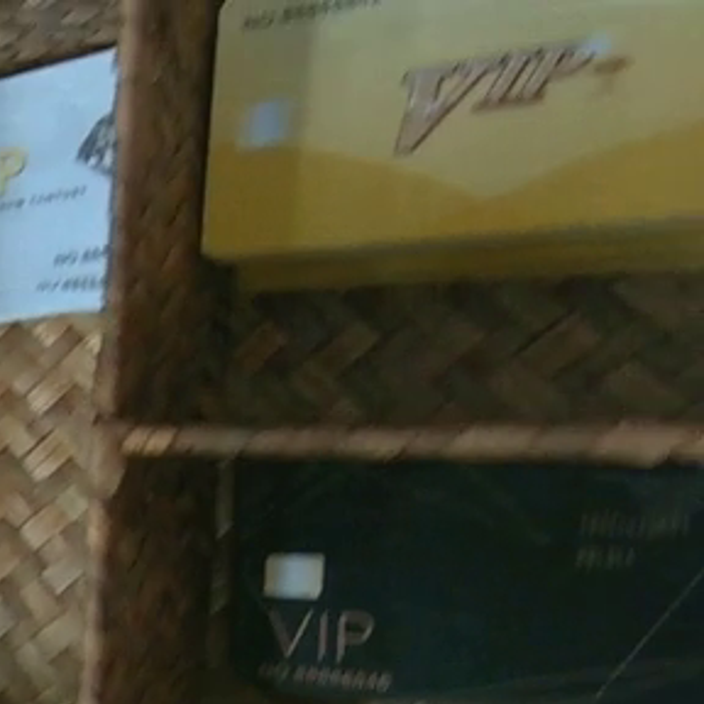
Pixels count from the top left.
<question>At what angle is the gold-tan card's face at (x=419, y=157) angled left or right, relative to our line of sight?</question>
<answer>Left by 8°.</answer>
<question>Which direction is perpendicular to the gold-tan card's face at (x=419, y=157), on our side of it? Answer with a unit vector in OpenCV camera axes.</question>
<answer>(-0.16, -0.05, -0.99)</answer>
